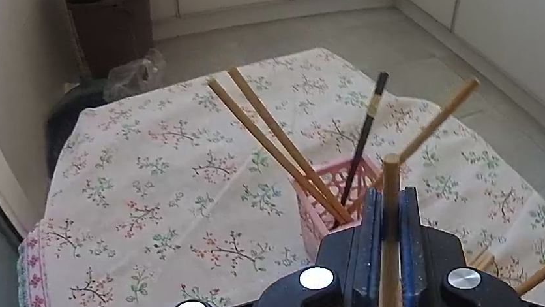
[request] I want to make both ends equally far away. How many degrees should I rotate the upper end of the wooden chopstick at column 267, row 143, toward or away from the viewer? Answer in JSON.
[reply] {"turn": "away", "degrees": 5}
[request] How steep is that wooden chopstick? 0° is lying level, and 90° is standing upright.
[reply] 40 degrees.
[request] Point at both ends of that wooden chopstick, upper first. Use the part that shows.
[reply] column 208, row 78 and column 328, row 206
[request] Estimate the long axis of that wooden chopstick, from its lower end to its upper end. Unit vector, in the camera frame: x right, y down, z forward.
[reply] (-0.69, -0.72, -0.11)
